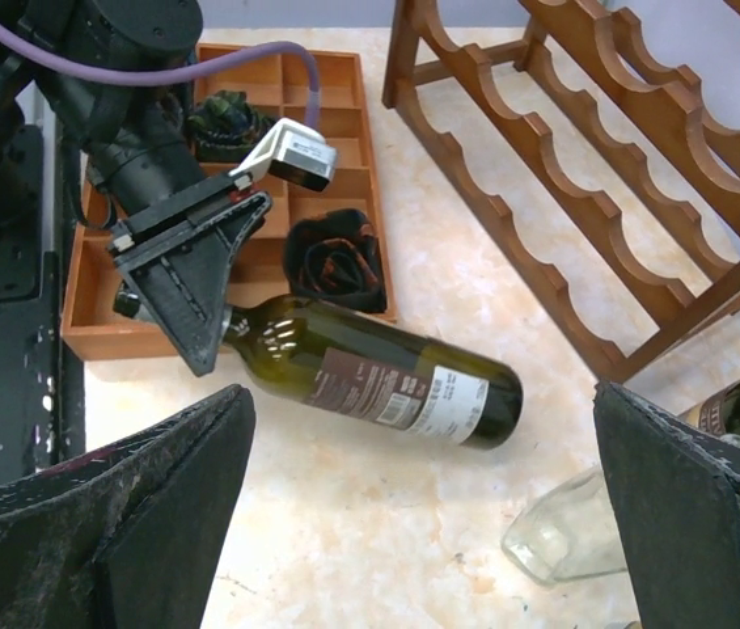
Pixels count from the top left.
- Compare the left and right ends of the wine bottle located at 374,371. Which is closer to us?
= left
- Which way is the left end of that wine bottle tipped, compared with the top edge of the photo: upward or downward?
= up
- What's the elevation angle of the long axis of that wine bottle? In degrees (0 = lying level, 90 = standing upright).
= 15 deg
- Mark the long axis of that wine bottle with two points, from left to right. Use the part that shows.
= 222,326 and 520,414
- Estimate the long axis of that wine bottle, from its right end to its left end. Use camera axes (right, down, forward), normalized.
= [-0.92, -0.31, -0.23]
